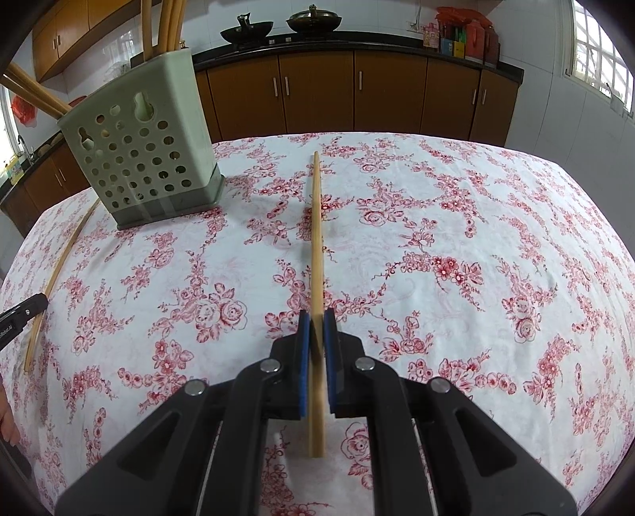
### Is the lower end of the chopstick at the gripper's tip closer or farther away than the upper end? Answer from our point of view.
closer

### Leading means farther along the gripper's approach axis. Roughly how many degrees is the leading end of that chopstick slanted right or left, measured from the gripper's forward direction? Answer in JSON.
{"direction": "none", "degrees": 0}

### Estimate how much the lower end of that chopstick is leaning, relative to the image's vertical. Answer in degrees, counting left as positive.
0

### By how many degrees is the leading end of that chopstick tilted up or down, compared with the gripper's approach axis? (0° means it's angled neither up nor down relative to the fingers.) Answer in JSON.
{"direction": "up", "degrees": 36}

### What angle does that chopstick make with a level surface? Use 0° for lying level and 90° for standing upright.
1 degree

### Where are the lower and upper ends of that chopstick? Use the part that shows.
[317, 457] and [316, 151]

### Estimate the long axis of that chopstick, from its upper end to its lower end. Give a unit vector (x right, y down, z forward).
(0.01, 0.78, -0.63)

